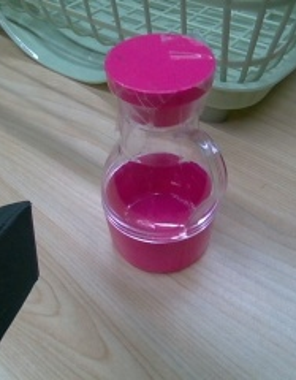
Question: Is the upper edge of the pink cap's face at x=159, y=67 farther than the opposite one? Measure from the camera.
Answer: yep

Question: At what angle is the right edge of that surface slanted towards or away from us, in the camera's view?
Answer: 0°

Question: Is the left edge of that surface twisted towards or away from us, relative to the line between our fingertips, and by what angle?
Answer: 1° away from us

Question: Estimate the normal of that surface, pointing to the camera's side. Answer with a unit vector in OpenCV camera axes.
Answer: x=-0.03, y=-0.62, z=-0.78

